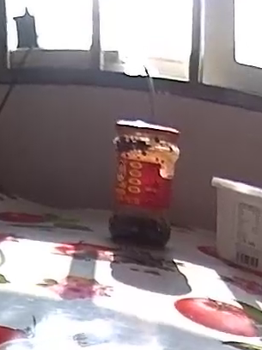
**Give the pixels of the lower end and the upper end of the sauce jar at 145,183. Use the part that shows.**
139,247 and 149,121

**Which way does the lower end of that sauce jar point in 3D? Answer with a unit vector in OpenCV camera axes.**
(-0.11, 0.99, 0.07)

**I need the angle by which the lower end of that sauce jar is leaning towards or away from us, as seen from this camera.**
5° away

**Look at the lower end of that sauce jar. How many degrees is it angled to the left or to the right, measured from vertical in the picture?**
5° left

